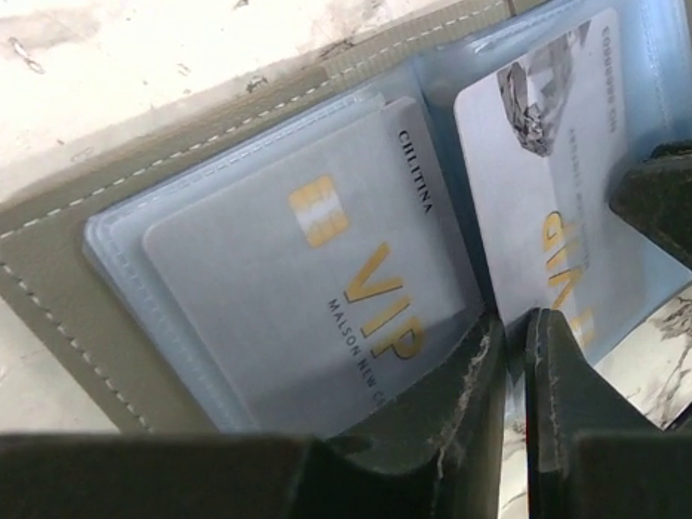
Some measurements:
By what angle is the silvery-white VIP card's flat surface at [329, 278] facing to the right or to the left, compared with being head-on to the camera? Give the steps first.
Normal (right, down, forward): (0.39, 0.29, -0.87)
Result: Right by 23°
